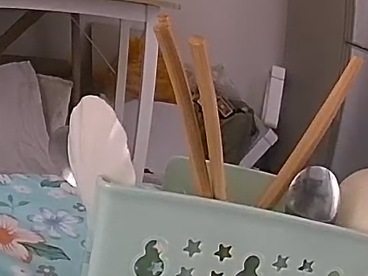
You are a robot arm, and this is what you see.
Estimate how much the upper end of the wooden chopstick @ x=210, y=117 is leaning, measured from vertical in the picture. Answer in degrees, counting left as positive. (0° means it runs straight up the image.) 8
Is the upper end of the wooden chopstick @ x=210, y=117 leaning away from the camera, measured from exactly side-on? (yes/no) no
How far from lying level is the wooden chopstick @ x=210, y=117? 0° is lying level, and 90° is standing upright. 61 deg
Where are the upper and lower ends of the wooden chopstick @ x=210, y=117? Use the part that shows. x=196, y=36 and x=219, y=200
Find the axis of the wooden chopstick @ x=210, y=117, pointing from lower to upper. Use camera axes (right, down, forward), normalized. [-0.11, -0.77, -0.63]
